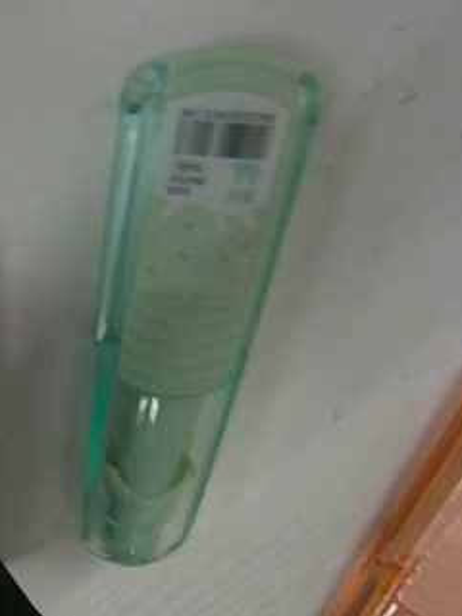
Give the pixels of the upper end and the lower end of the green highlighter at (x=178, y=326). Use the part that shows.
(x=230, y=51) and (x=132, y=566)

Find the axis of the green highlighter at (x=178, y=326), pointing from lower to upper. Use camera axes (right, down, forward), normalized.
x=0.17, y=-0.94, z=-0.28

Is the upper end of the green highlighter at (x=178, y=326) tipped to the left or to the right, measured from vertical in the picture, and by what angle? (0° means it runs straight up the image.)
to the right by 11°

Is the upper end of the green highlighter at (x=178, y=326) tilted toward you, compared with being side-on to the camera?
yes

